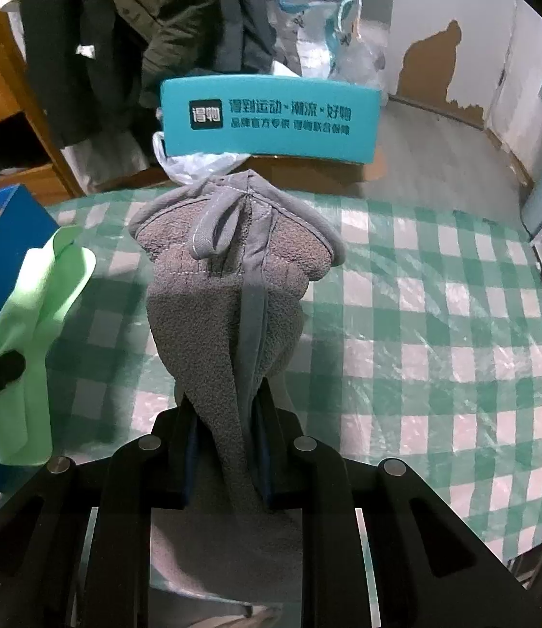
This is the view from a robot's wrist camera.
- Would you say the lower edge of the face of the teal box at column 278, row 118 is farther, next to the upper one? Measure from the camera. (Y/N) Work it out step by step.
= Normal (right, down, forward): [-0.01, 0.73, -0.68]
Result: Y
